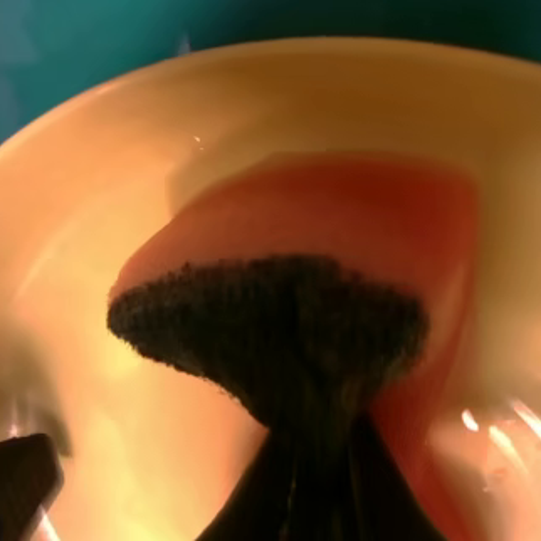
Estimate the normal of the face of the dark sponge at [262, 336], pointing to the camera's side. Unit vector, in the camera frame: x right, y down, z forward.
x=-0.32, y=0.08, z=-0.94
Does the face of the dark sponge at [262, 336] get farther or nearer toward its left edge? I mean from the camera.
Farther.
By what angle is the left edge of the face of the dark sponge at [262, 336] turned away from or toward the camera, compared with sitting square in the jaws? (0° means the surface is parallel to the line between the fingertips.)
Away by 13°.
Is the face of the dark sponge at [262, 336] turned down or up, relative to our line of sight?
Down.
